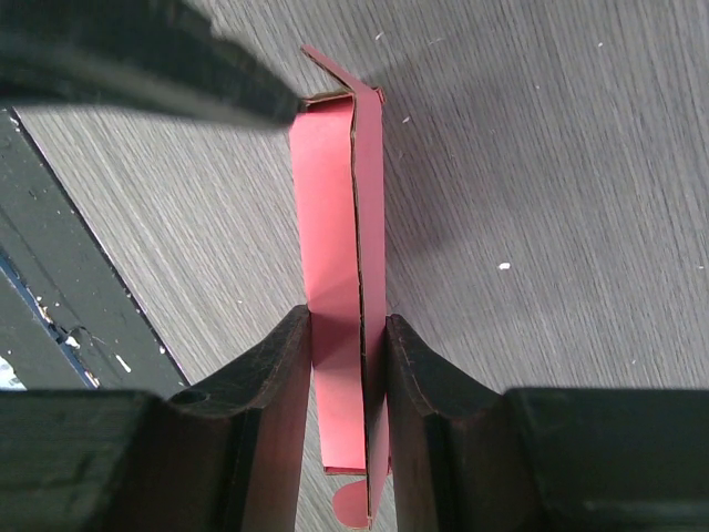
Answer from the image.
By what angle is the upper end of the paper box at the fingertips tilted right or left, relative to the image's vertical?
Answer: Left by 2 degrees
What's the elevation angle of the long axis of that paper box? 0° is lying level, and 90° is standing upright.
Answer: 2 degrees
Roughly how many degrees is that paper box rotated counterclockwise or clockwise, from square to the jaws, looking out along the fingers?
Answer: Counterclockwise by 3 degrees
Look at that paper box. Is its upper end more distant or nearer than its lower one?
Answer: Nearer
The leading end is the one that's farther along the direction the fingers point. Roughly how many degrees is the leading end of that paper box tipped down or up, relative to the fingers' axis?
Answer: Up by 60 degrees
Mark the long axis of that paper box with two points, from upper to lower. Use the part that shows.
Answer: column 333, row 46 and column 354, row 527
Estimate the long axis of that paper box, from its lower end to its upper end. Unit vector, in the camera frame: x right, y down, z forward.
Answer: [-0.03, -0.94, -0.34]
